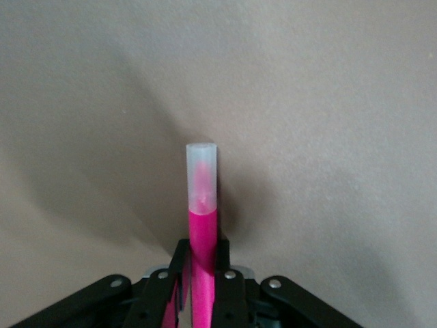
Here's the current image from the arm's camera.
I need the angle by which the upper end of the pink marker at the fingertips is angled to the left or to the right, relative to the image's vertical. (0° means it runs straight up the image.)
0 degrees
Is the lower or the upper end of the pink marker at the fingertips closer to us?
Upper
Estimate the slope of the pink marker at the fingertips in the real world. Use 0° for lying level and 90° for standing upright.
3 degrees
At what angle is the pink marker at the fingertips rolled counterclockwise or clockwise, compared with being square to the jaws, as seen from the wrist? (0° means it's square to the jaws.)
CW by 2 degrees
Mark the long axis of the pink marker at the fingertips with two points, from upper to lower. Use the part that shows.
column 202, row 143 and column 203, row 327
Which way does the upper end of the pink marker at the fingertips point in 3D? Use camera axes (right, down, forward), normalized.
(0.01, -0.98, -0.20)
